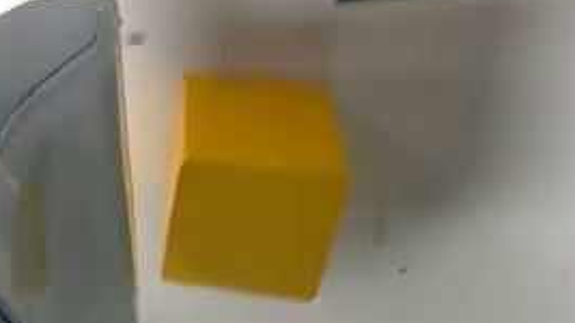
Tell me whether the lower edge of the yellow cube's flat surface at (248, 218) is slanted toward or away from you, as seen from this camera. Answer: away
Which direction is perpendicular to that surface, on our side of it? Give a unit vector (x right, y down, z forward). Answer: (0.08, 0.56, -0.83)
